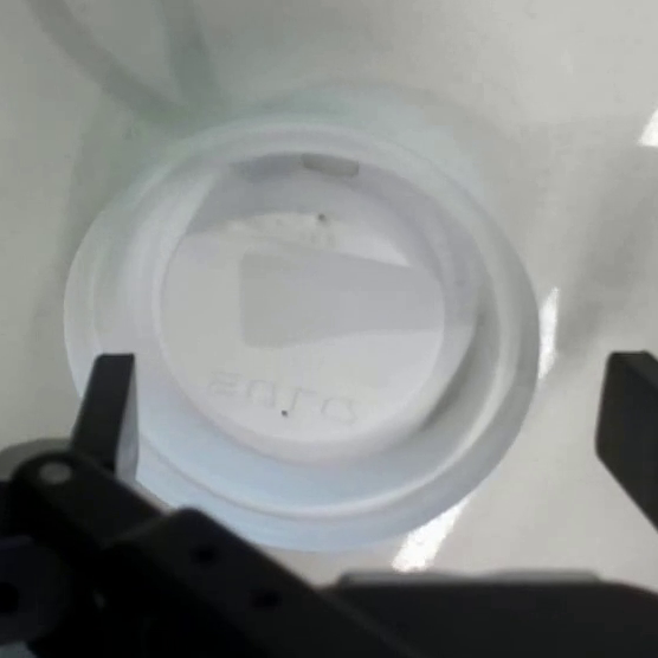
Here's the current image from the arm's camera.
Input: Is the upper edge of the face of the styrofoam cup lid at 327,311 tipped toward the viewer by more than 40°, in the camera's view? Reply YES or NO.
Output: NO
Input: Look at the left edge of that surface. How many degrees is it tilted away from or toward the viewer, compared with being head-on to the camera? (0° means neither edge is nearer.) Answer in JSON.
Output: {"direction": "away", "degrees": 5}
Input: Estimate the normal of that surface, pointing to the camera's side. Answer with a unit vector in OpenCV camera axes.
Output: (-0.08, 0.40, -0.91)
